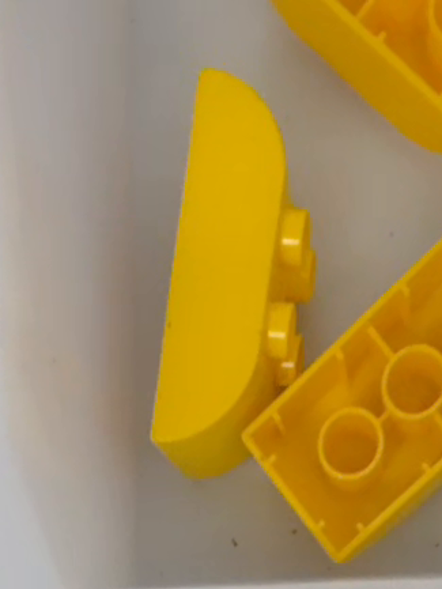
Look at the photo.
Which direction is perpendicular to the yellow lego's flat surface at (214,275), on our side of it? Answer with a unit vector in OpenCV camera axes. [-0.26, -0.37, -0.89]
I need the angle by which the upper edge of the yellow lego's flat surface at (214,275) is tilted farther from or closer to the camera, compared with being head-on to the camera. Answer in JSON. {"direction": "farther", "degrees": 23}
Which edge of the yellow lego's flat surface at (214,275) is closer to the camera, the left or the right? the right edge
